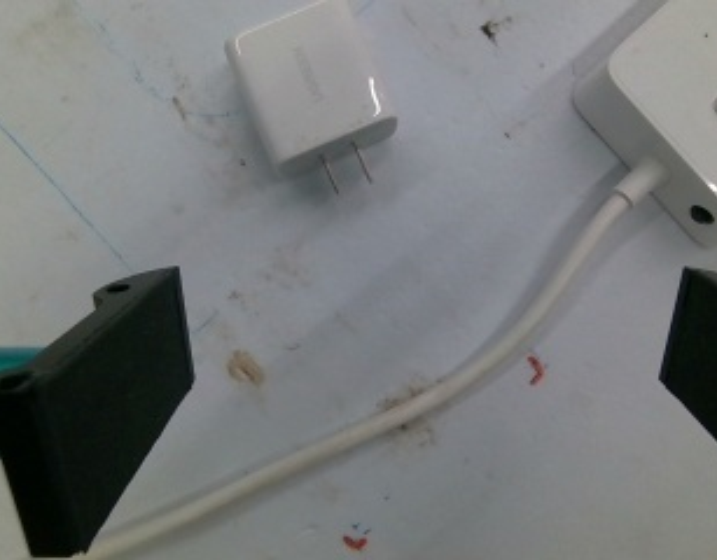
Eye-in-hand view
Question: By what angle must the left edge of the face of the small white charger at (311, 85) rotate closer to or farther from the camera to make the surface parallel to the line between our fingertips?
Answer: 0 degrees

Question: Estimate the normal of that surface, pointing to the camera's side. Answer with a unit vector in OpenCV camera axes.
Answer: x=-0.04, y=-0.05, z=-1.00

